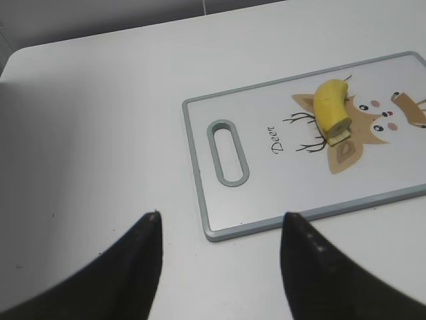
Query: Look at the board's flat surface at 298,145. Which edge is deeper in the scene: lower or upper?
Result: upper
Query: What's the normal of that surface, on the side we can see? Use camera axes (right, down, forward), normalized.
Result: x=-0.10, y=-0.58, z=-0.81
